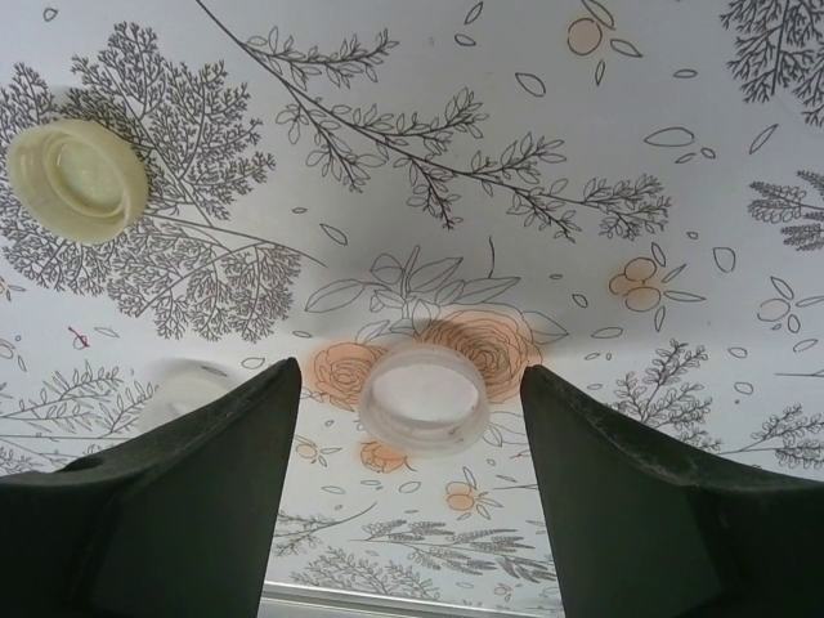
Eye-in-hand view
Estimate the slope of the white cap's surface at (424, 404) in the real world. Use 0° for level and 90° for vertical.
7 degrees

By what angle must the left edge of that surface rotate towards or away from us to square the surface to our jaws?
Turn it towards us by 11 degrees

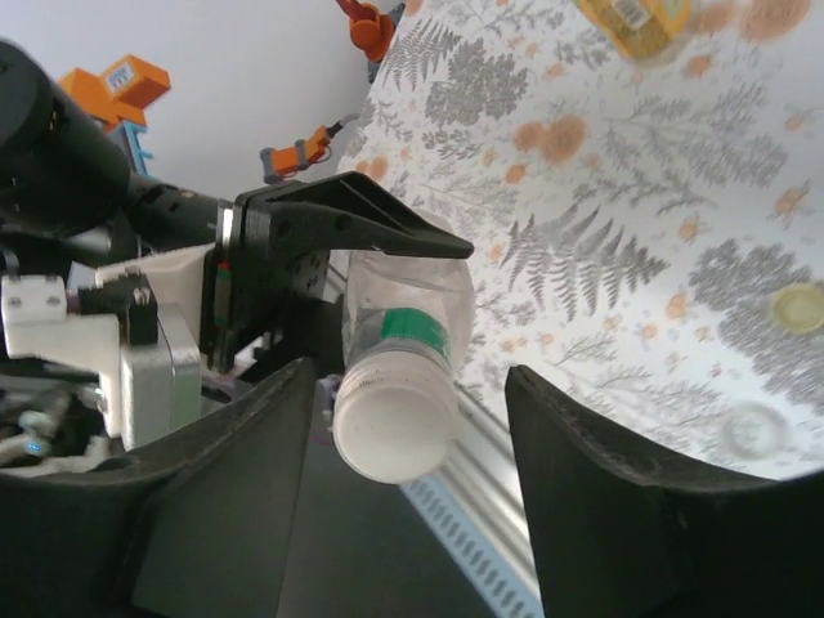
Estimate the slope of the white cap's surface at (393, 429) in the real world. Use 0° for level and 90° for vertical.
53 degrees

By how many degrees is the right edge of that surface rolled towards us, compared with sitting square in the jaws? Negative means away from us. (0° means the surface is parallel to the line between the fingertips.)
2

